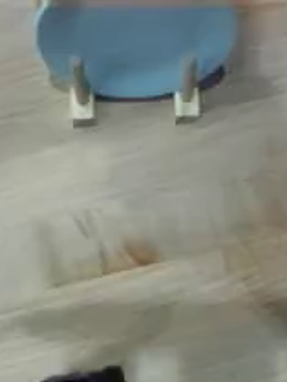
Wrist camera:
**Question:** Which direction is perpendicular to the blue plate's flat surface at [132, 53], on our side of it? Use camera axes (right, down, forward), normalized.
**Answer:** (0.03, 0.91, -0.42)

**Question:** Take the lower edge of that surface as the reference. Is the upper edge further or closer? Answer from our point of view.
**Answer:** closer

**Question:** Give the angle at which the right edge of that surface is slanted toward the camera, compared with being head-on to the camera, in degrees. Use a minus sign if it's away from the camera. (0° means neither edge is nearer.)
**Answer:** -3

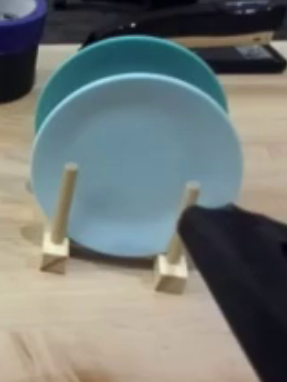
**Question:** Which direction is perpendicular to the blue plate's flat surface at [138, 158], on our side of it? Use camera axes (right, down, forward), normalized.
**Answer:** (0.14, 0.45, -0.88)

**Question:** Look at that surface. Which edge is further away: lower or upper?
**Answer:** lower

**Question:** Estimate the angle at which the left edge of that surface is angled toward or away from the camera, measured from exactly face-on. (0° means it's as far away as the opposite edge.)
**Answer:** toward by 8 deg

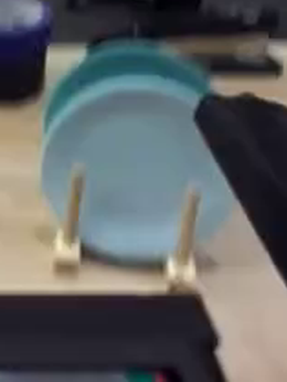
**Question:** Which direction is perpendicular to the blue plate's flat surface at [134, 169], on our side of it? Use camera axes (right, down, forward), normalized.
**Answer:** (0.13, 0.44, -0.89)

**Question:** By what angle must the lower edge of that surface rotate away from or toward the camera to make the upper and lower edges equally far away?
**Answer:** turn it toward the camera by 25 deg

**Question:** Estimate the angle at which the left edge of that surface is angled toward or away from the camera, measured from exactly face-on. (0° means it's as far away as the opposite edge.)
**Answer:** toward by 8 deg

